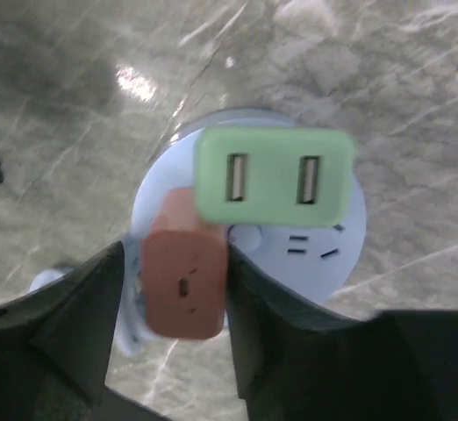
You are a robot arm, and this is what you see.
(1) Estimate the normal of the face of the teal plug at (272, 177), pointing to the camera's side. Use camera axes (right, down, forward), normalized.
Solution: (-0.04, 0.34, -0.94)
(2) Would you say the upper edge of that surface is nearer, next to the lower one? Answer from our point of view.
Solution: Yes
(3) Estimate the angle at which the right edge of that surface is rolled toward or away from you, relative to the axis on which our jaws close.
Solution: Toward me by 9°
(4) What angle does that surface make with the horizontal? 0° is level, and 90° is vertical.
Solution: 9°
